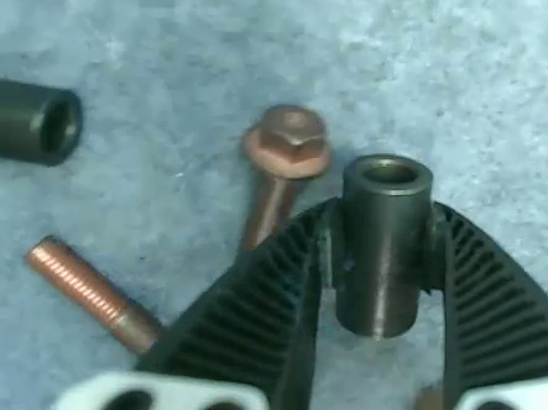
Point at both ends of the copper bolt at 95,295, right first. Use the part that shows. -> 152,344 and 36,244
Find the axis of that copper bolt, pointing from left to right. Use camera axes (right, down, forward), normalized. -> [0.70, 0.69, 0.15]
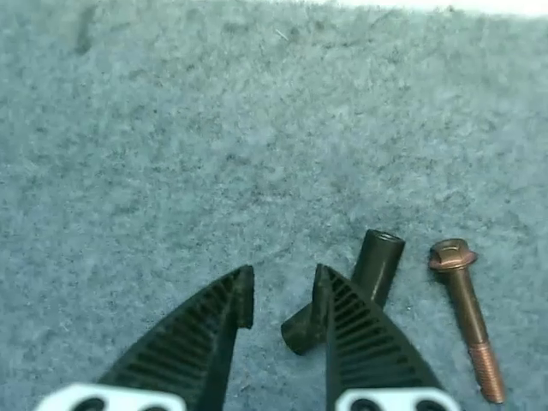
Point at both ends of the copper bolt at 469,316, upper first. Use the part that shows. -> 444,240 and 496,403
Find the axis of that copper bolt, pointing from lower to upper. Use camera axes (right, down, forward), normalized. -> [-0.34, -0.94, -0.09]
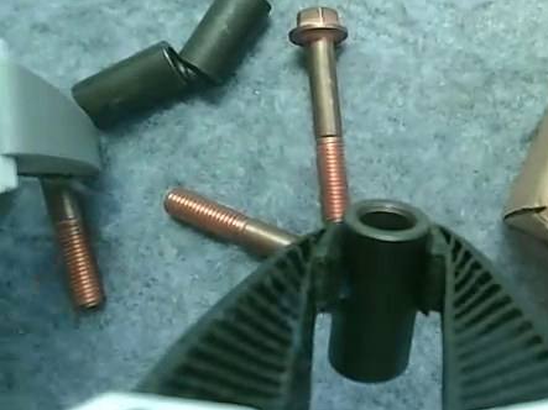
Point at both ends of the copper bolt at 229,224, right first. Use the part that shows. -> 291,249 and 165,198
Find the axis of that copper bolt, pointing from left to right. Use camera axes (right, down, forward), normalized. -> [0.88, 0.37, -0.29]
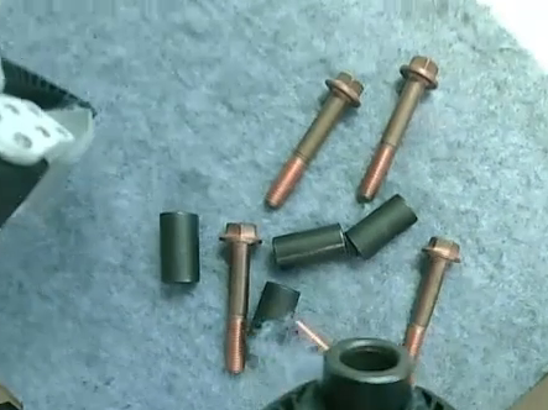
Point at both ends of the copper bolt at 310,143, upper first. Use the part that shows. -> 354,77 and 269,206
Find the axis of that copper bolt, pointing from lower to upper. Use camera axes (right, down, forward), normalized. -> [0.55, -0.83, -0.01]
